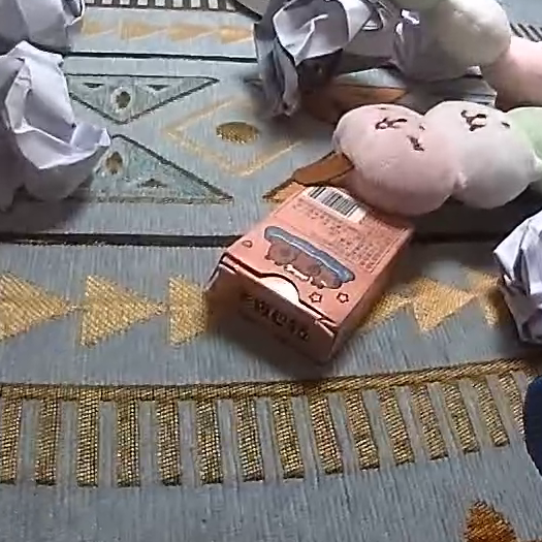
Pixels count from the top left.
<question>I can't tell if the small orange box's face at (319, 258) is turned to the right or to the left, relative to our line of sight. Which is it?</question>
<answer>to the right</answer>
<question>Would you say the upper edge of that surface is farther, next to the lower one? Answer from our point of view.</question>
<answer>yes</answer>
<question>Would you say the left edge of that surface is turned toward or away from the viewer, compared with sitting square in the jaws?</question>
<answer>toward the viewer</answer>
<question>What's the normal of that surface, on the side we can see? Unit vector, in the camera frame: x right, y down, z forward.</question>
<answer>[0.18, -0.67, -0.72]</answer>
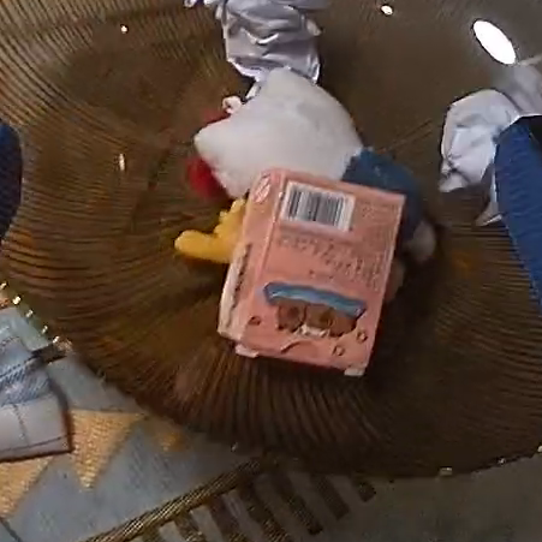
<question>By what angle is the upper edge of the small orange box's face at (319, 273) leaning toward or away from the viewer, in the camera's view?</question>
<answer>0°</answer>
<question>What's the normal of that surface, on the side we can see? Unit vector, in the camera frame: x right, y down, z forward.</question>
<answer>[0.19, 0.00, -0.98]</answer>
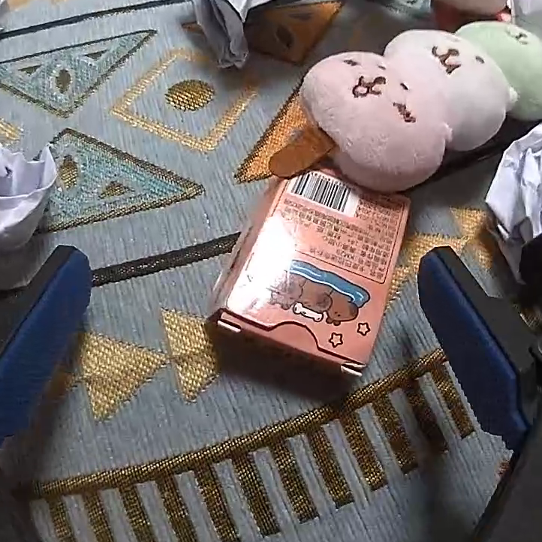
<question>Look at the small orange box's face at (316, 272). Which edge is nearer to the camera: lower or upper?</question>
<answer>the lower edge</answer>
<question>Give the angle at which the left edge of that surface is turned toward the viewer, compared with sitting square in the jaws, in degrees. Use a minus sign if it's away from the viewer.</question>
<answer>6</answer>
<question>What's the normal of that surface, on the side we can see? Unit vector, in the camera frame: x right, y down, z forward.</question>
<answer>[0.15, -0.38, -0.91]</answer>
